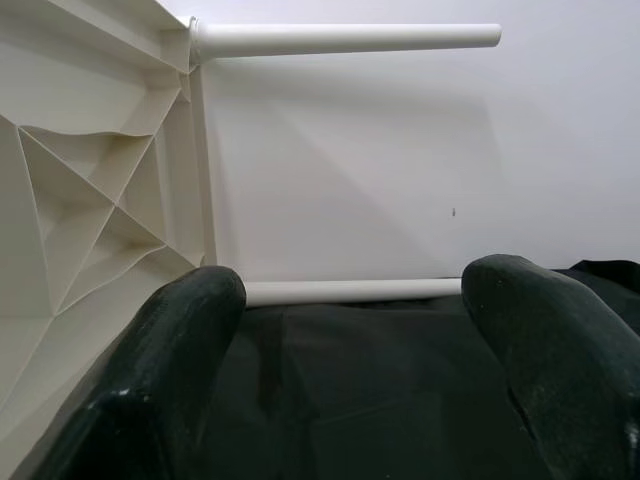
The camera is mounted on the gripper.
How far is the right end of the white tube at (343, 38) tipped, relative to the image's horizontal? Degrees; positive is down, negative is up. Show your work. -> Ends: right (500, 35); left (191, 43)
Result: -1
